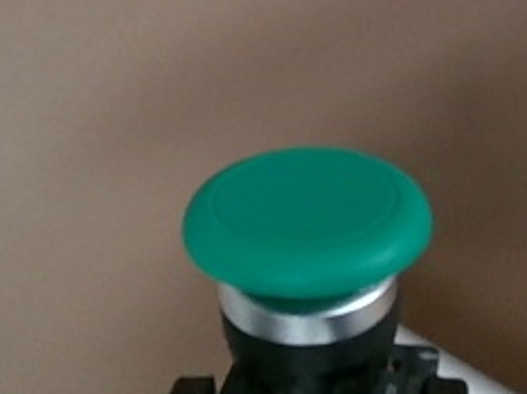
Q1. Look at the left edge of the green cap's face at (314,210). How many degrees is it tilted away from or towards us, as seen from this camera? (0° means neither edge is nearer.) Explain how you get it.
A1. Normal (right, down, forward): [-0.07, -0.77, -0.64]
Result: Away from us by 3°

